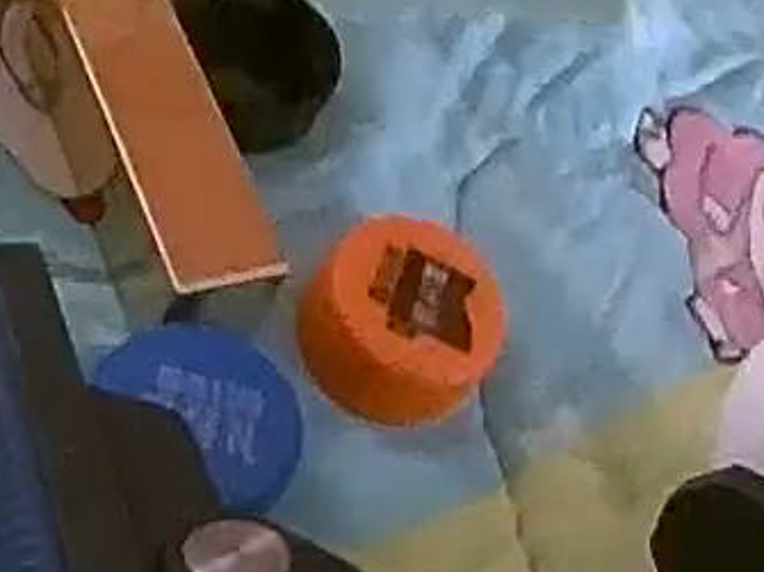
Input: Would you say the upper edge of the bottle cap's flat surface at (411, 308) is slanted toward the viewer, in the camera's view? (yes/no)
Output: no
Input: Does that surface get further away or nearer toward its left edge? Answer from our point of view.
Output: nearer
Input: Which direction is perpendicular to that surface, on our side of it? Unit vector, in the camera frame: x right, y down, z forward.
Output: x=0.41, y=-0.54, z=-0.74
